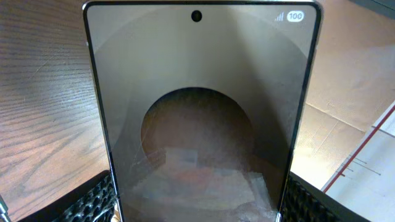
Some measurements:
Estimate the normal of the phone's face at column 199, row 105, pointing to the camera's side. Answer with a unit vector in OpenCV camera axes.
(-0.06, 0.39, -0.92)
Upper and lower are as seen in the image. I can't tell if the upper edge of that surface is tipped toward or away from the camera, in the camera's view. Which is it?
Toward the camera
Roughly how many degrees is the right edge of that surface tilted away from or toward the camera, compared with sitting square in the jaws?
Toward the camera by 3°
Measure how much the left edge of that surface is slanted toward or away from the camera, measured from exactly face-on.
Away from the camera by 3°
